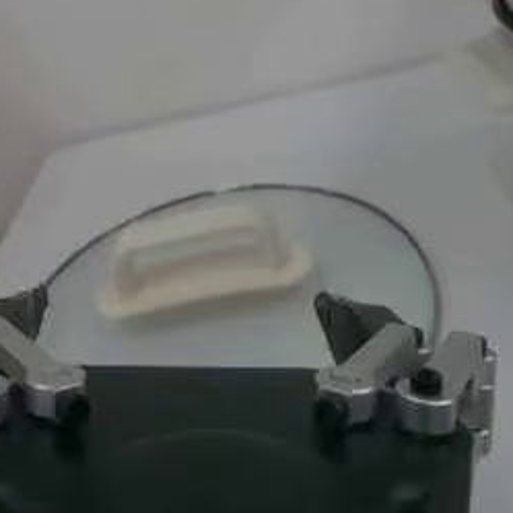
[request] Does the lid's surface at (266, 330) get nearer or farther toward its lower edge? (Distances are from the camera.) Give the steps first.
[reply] Normal (right, down, forward): [-0.21, -0.79, -0.58]
Result: Nearer
